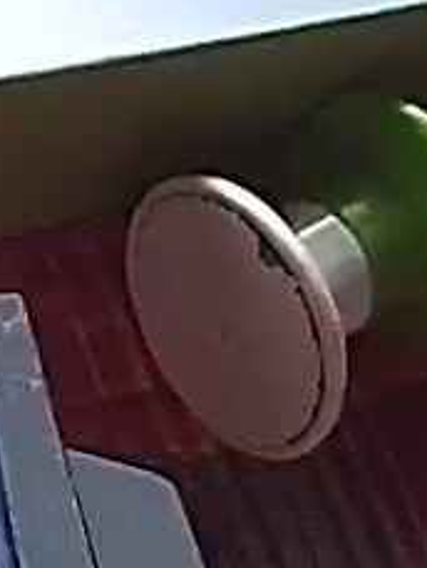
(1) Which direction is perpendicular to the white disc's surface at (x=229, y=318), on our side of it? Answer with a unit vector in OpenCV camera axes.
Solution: [-0.71, 0.40, -0.58]
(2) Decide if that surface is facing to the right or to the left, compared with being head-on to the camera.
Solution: left
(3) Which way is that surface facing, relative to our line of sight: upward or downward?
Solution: down
